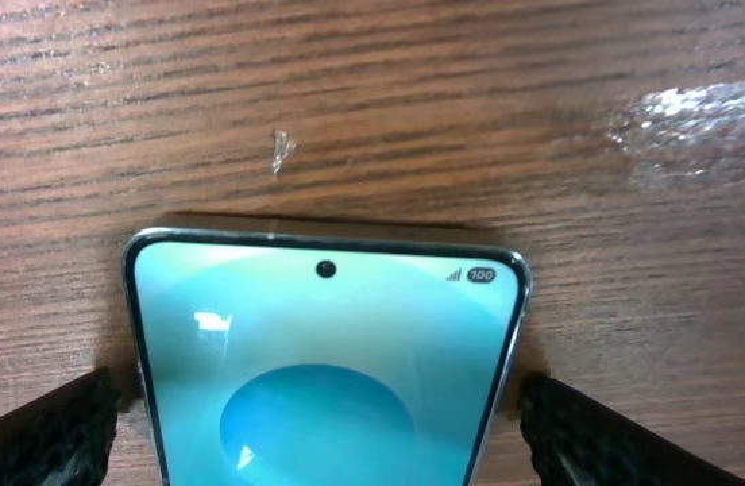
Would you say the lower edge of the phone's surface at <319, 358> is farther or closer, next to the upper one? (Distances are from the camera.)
farther
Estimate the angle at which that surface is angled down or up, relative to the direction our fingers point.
up by 3 degrees
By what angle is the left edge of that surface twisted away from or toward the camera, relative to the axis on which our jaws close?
away from the camera by 1 degree
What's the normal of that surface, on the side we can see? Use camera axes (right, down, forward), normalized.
[0.08, 0.39, -0.92]
